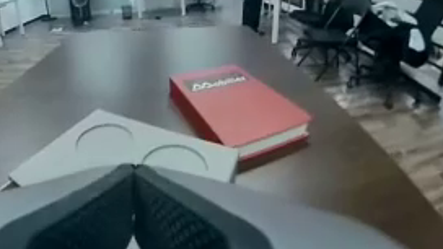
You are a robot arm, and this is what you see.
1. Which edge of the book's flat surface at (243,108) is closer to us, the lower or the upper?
the lower edge
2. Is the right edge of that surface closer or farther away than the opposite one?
farther away
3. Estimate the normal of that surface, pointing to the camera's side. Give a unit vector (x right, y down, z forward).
[0.09, -0.80, -0.59]
